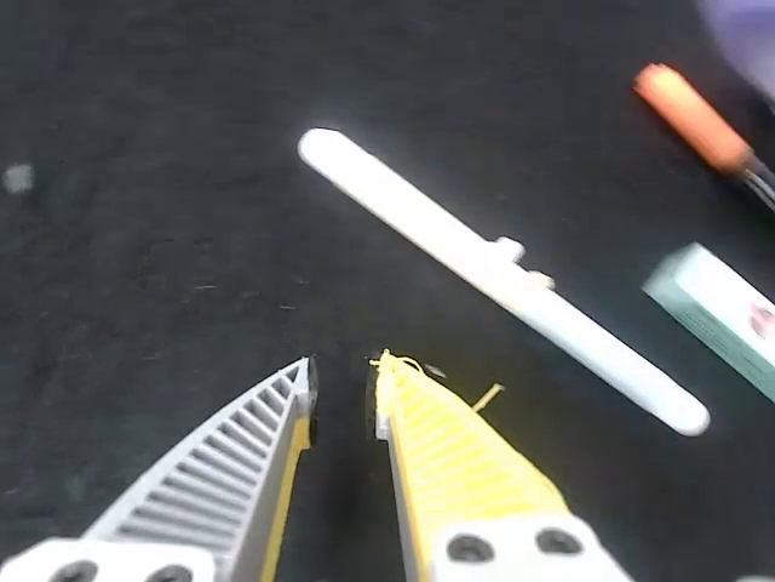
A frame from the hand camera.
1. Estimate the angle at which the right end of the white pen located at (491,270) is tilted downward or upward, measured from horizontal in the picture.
36° down.
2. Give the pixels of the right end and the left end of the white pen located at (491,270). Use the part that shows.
(706,427) and (304,133)
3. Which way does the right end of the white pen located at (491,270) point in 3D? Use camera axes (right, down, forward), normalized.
(0.81, 0.59, 0.01)
